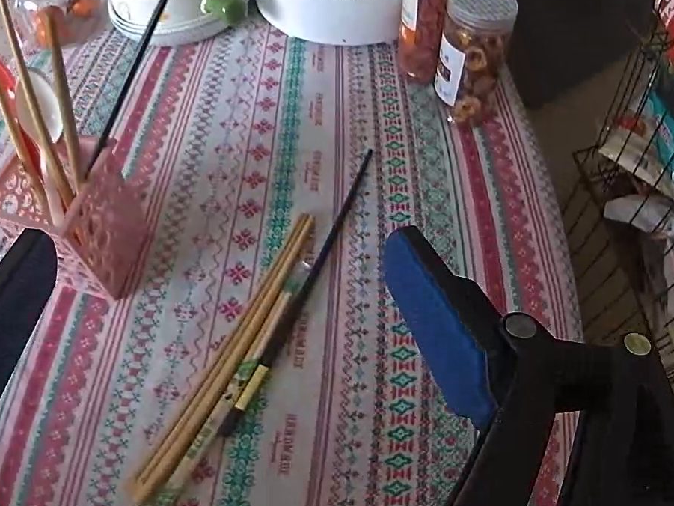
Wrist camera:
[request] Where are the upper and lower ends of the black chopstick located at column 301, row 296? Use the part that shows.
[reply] column 371, row 149 and column 220, row 435
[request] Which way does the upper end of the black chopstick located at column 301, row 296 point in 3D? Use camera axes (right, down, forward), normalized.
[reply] (0.37, -0.80, 0.47)
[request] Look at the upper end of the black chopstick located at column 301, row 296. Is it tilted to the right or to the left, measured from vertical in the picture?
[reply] Right
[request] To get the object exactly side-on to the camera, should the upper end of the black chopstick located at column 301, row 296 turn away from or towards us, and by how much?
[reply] Turn it 25° towards us
